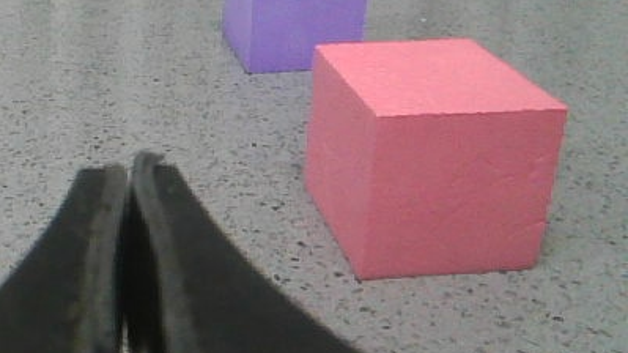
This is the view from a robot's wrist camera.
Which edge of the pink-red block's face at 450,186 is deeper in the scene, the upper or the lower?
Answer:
The lower edge.
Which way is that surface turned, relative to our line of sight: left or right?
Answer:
Right.
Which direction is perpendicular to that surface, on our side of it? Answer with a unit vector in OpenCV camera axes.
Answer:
x=0.26, y=0.50, z=-0.82
